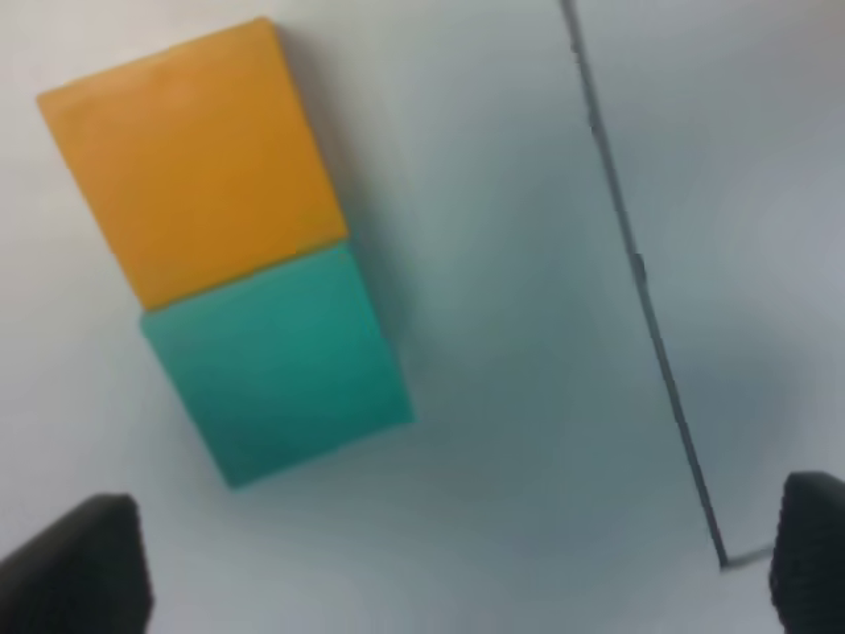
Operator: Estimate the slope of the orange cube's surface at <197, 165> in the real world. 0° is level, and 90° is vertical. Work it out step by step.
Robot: Normal (right, down, forward): (0.15, 0.28, -0.95)
Up: (0.17, 0.27, -0.95)
Result: 2°
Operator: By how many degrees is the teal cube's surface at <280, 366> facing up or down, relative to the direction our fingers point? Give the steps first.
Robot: Normal (right, down, forward): (0.18, 0.40, -0.90)
Fingers: (-0.03, -0.38, 0.92)
Result: 1° down
